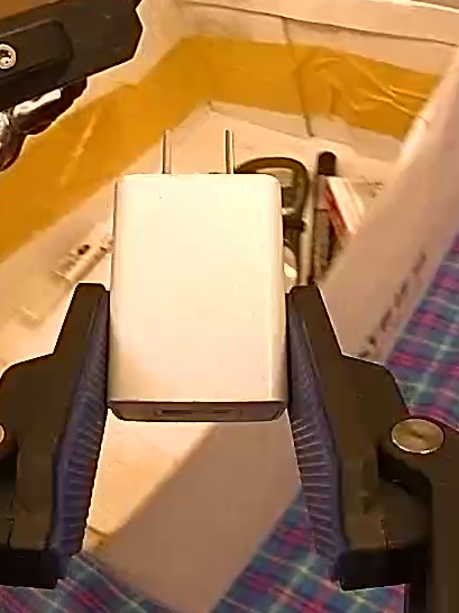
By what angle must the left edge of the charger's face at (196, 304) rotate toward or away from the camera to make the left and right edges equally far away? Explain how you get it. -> Normal (right, down, forward): [-0.05, -0.25, -0.97]
Result: turn it 6° toward the camera
